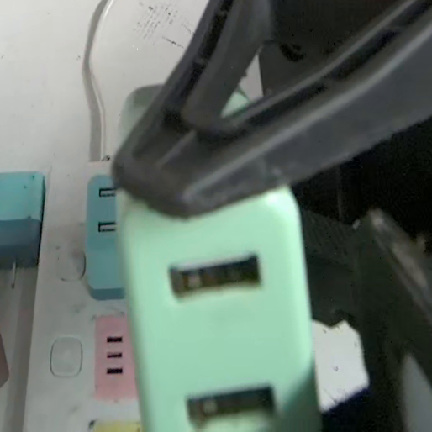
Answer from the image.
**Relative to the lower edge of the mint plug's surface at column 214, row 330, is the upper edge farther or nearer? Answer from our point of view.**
nearer

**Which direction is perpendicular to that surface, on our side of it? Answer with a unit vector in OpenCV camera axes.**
[0.08, 0.51, -0.85]

